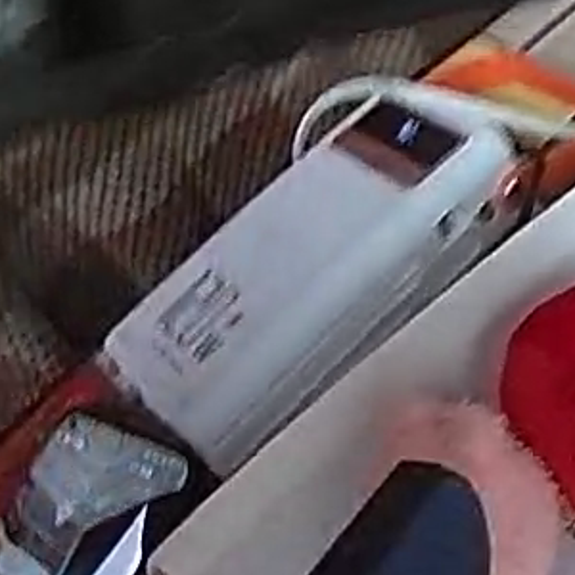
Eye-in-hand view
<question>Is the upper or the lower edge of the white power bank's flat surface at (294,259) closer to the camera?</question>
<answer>lower</answer>
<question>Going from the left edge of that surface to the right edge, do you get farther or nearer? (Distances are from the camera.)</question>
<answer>nearer</answer>
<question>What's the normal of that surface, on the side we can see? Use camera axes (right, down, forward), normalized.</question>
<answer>[-0.41, -0.65, -0.64]</answer>
